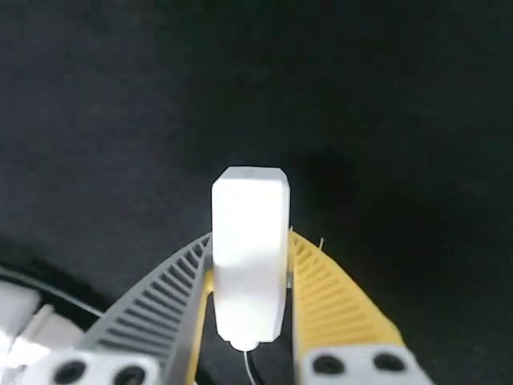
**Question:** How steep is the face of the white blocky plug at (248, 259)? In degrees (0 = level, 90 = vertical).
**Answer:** 4°

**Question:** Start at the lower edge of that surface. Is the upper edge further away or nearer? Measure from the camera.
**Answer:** Nearer

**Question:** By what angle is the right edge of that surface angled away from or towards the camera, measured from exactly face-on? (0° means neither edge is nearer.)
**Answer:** 4° towards

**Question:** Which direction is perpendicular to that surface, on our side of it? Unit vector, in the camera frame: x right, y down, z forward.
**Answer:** x=-0.04, y=0.24, z=-0.97

